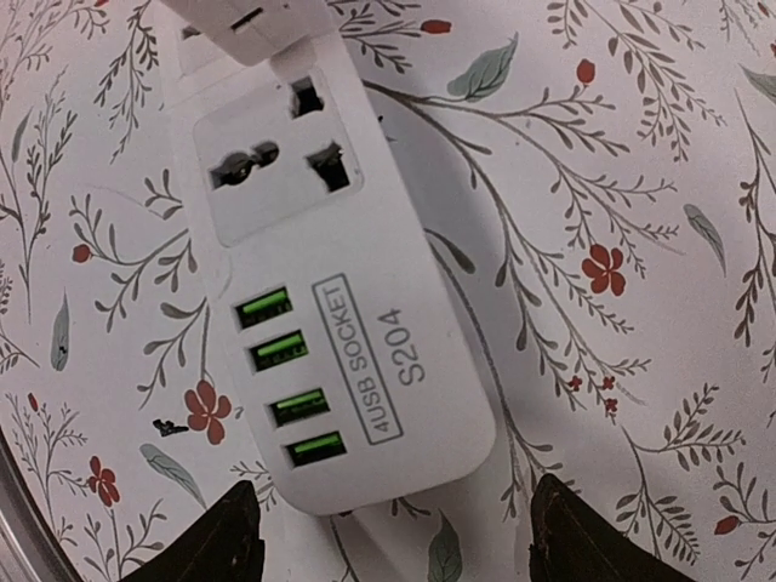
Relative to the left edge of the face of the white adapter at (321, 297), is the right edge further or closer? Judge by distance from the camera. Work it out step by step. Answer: Normal (right, down, forward): x=-0.14, y=-0.05, z=-0.99
Result: Closer
